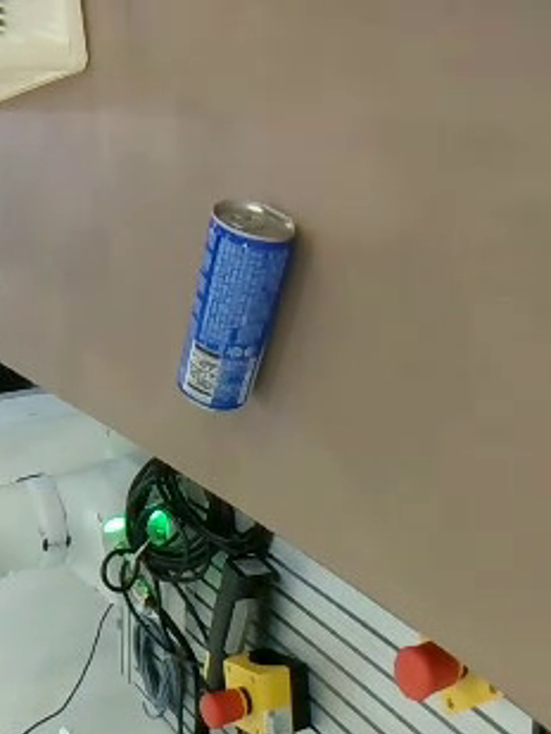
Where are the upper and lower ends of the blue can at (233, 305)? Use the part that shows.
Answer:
(258, 202) and (207, 408)
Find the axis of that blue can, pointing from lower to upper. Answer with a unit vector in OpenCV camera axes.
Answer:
x=0.26, y=-0.82, z=-0.50
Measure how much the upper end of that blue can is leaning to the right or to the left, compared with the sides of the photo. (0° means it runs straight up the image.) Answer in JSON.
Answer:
{"direction": "right", "degrees": 14}
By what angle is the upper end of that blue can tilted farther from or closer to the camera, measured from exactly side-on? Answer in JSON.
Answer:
{"direction": "closer", "degrees": 28}
